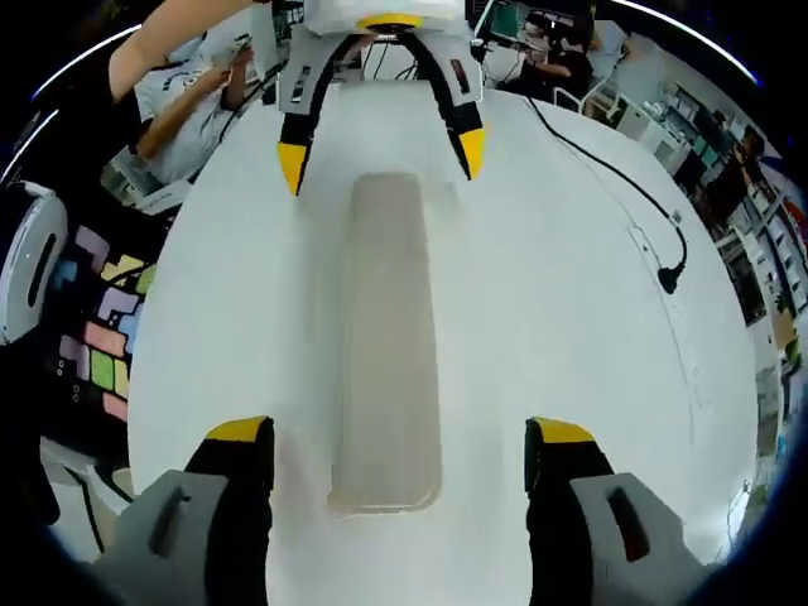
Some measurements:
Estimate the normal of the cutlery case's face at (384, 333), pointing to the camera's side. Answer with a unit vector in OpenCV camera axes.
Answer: x=0.11, y=-0.44, z=-0.89
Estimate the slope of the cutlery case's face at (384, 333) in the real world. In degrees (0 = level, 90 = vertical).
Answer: 3 deg.
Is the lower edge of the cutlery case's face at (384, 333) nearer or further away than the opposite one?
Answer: Nearer.
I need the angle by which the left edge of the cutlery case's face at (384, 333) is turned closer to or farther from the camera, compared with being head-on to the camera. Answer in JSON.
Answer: {"direction": "closer", "degrees": 2}
